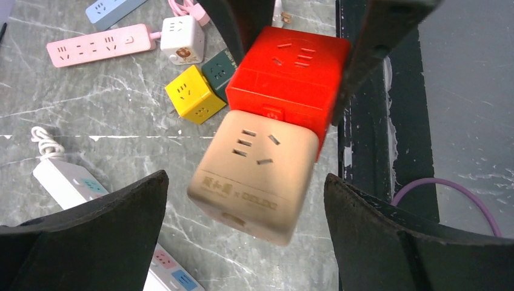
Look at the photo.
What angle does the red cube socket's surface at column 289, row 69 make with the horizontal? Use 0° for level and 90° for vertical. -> 18°
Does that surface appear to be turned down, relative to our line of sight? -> no
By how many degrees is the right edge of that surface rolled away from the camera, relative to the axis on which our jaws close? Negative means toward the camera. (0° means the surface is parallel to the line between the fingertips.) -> -6
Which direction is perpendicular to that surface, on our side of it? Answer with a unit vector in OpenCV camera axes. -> [-0.09, -0.51, -0.85]
